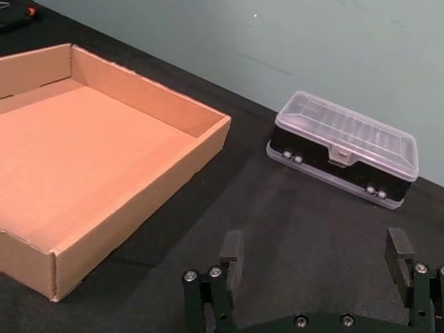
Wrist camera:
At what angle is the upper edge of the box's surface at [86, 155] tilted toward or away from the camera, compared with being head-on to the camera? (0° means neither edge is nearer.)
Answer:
away from the camera by 51 degrees
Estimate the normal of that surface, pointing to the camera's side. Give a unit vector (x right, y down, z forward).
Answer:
(0.20, -0.76, -0.62)
